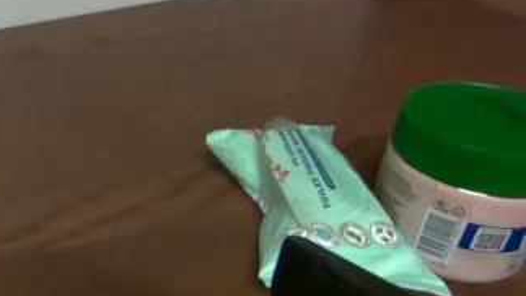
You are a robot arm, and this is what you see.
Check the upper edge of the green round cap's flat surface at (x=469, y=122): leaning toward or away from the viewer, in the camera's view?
Away
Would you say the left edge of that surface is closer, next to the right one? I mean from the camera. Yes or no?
Yes
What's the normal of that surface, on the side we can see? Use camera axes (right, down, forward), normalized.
(0.13, -0.79, -0.60)
